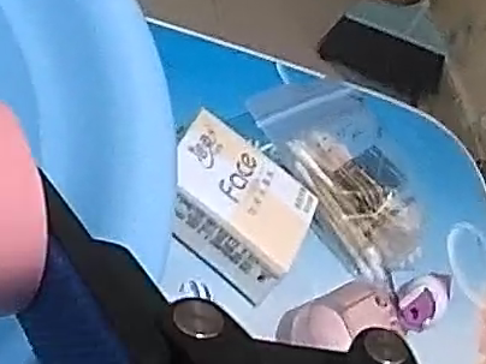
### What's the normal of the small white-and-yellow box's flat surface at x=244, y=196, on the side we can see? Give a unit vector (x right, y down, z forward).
x=0.53, y=-0.60, z=-0.60

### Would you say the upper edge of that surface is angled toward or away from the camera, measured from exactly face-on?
Away from the camera.

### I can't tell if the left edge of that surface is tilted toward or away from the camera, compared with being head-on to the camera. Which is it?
Toward the camera.

